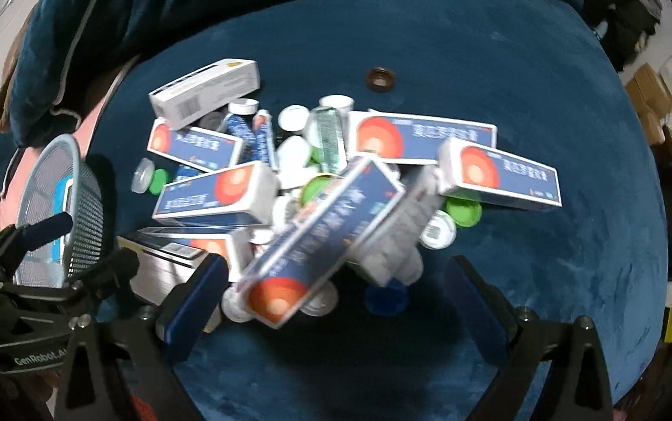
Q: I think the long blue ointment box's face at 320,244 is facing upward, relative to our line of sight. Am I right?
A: no
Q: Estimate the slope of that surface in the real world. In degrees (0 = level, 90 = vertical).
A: 31 degrees
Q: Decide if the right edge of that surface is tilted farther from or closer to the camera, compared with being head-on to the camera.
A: farther
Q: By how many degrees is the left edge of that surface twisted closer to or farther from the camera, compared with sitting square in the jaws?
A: 13 degrees closer
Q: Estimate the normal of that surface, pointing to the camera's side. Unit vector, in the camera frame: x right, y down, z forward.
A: x=0.23, y=0.16, z=-0.96
